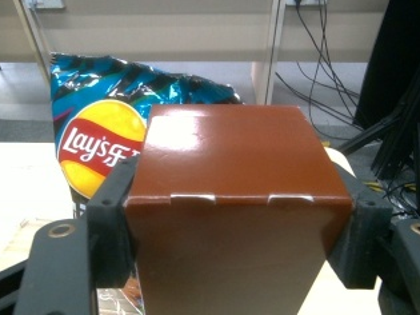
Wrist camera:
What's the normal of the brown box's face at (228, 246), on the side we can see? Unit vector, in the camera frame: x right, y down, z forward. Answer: [0.06, 0.58, -0.81]
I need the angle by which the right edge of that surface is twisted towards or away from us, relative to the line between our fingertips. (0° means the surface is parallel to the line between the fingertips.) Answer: 1 degree away from us.
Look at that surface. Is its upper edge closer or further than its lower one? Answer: Closer.
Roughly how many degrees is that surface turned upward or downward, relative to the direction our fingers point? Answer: 18 degrees downward.
